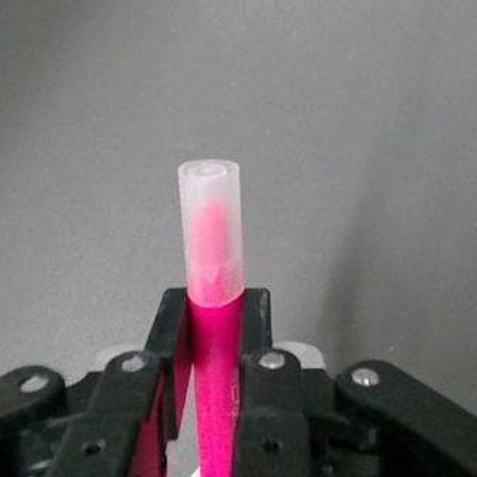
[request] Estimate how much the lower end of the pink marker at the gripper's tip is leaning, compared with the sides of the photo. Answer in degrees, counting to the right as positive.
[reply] 1
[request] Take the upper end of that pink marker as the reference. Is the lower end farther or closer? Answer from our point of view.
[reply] farther
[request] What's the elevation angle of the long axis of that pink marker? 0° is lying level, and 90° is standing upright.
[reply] 37 degrees
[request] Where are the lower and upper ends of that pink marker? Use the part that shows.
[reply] (218, 476) and (213, 160)
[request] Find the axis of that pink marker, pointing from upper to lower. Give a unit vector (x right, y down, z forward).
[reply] (0.00, 0.90, 0.43)
